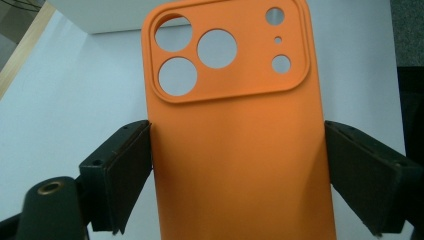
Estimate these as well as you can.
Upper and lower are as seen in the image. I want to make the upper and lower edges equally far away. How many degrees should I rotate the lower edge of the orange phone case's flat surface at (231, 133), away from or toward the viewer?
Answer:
Turn it toward the viewer by 4 deg.
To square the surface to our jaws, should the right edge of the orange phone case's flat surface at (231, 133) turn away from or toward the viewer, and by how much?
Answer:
Turn it away from the viewer by 5 deg.
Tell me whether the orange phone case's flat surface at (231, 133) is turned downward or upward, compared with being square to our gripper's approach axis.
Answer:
Upward.
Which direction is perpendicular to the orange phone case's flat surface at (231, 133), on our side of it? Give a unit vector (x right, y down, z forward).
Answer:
x=-0.08, y=0.00, z=-1.00
